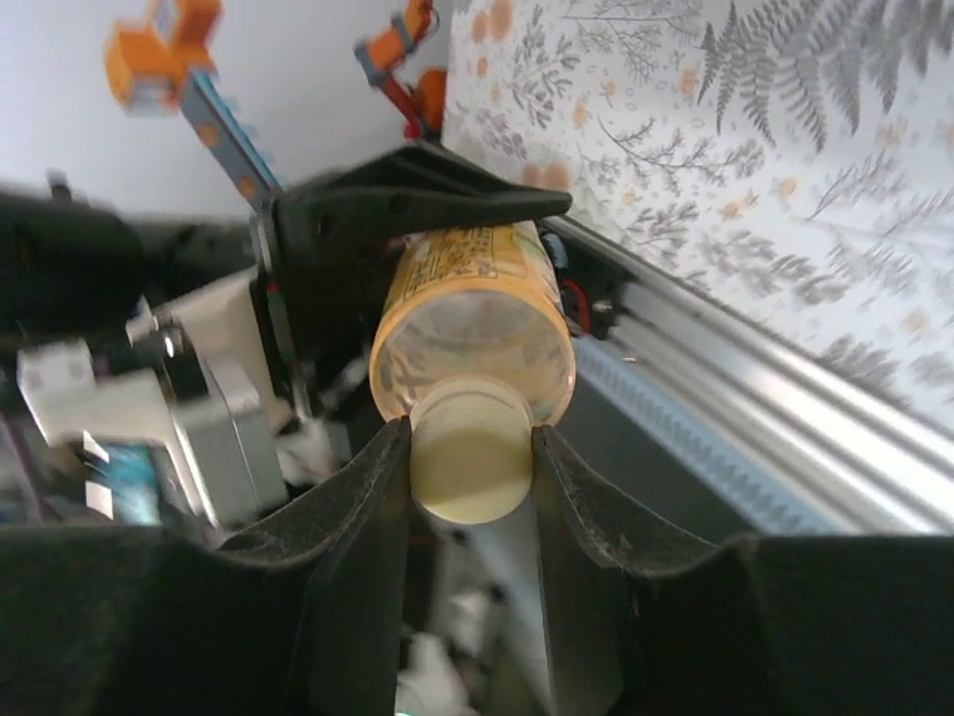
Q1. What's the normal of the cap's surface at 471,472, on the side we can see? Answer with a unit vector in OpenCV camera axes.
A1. (0.02, 0.41, -0.91)

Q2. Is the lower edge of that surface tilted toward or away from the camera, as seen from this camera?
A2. away from the camera

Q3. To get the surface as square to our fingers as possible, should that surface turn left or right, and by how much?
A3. turn it 2° left

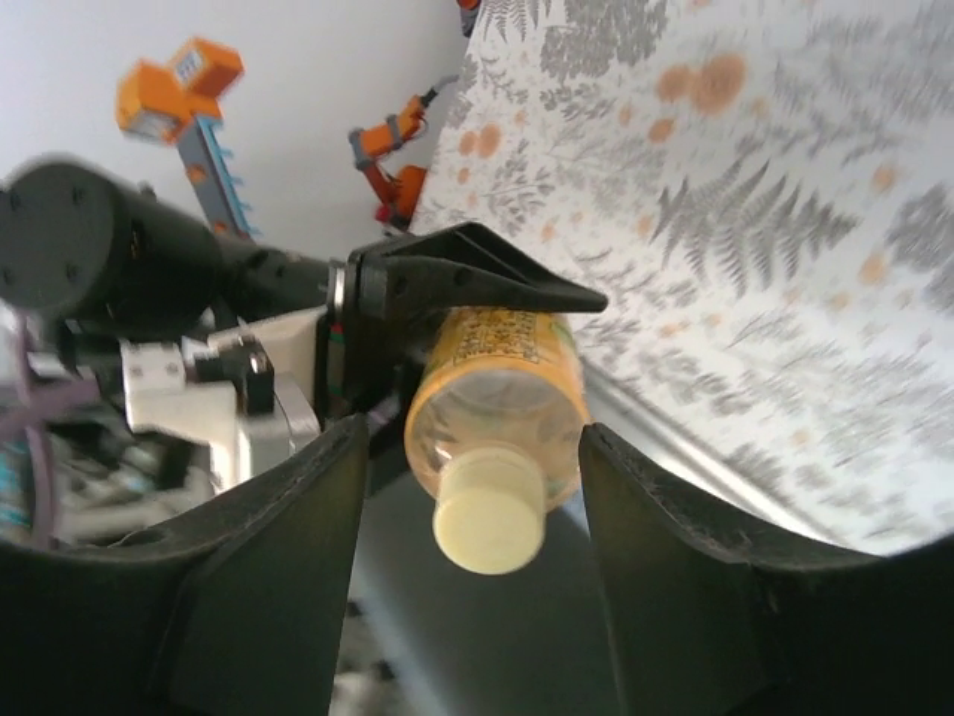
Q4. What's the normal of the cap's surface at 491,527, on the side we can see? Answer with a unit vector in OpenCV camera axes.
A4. (-0.08, 0.25, -0.96)

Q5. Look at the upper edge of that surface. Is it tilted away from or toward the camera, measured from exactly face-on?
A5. toward the camera

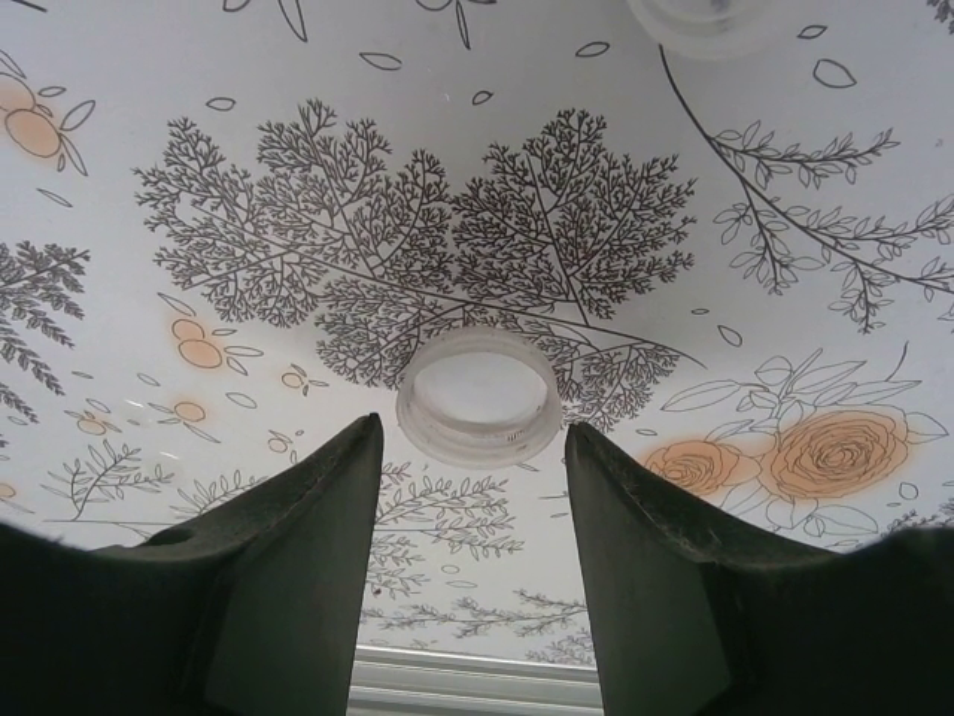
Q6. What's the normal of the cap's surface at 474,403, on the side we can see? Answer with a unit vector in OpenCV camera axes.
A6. (-0.04, 0.62, -0.78)

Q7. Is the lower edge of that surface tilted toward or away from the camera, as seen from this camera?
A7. away from the camera

